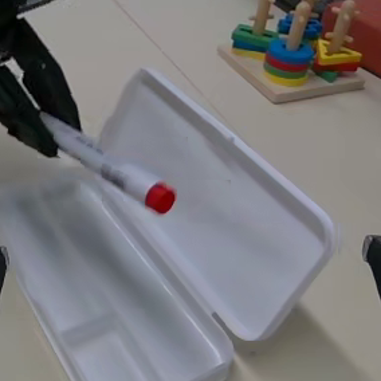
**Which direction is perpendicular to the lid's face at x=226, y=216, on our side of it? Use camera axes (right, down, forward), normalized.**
x=-0.66, y=-0.06, z=-0.75

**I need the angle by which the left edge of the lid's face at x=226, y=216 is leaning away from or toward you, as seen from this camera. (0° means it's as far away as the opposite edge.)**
away from me by 38°

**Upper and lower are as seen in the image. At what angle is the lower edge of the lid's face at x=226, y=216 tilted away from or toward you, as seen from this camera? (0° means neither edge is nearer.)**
toward me by 2°

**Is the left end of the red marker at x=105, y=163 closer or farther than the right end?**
farther

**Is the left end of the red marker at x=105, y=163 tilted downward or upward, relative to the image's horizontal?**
upward

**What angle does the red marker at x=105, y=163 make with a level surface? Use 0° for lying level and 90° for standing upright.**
4°

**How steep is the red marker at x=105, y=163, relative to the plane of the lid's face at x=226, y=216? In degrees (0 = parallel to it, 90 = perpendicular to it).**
10°

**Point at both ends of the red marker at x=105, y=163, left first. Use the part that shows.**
x=37, y=120 and x=172, y=206

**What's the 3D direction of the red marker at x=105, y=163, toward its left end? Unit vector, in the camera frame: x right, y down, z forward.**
x=-0.75, y=-0.46, z=0.48

